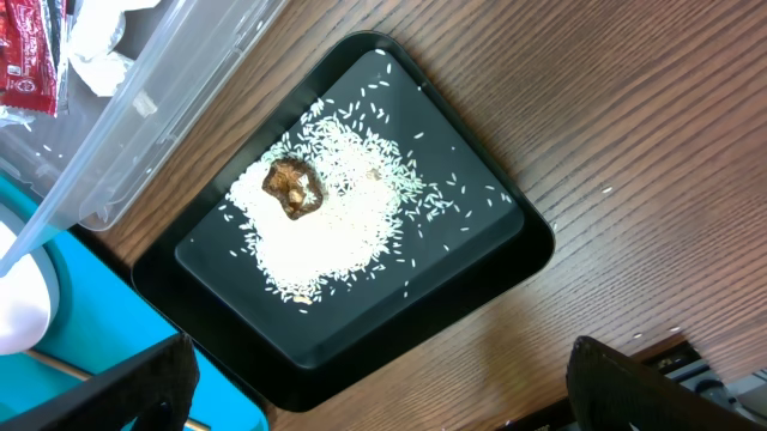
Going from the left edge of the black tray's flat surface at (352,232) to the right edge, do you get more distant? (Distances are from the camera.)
No

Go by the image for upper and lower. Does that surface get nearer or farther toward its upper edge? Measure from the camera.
Nearer

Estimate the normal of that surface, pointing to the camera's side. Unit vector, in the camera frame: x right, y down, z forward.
(-0.12, 0.40, -0.91)

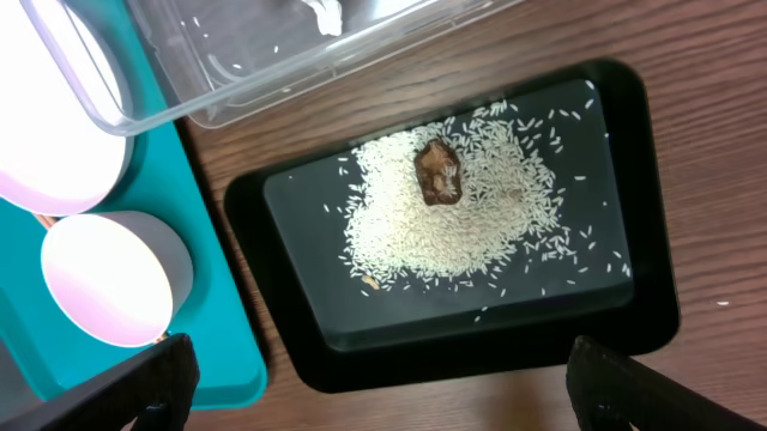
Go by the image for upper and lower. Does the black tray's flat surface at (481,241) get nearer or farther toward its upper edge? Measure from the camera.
Nearer

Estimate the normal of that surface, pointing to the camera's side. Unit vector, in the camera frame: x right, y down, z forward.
(-0.20, 0.32, -0.93)

